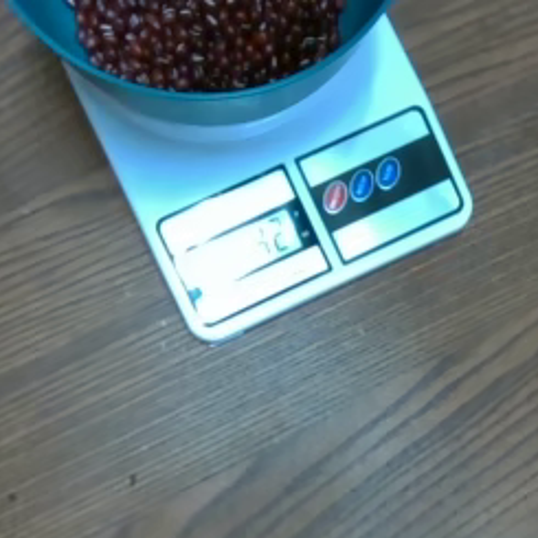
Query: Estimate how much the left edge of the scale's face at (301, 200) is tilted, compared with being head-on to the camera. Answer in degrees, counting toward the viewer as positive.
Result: 4
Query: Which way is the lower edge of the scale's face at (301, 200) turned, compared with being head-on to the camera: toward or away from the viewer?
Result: Toward.
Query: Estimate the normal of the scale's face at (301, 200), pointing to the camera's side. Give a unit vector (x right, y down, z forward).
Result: x=0.03, y=-0.15, z=-0.99
